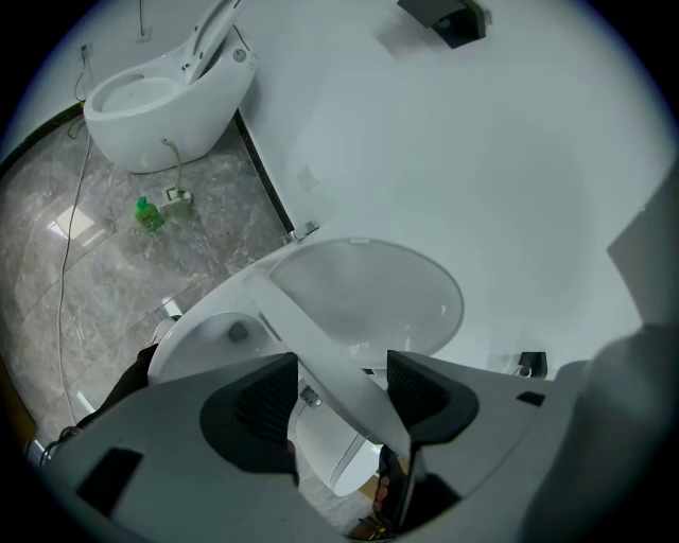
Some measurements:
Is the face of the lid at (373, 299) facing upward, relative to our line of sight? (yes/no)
no

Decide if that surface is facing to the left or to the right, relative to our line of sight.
left

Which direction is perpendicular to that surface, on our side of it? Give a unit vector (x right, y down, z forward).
x=-0.42, y=0.45, z=-0.78

